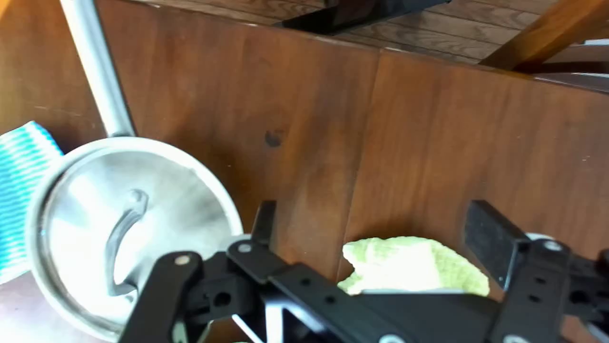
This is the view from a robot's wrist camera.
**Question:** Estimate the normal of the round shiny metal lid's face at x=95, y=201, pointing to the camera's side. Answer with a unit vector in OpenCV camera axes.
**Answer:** [-0.07, 0.14, -0.99]

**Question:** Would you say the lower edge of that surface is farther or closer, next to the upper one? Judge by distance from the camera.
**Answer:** Farther.

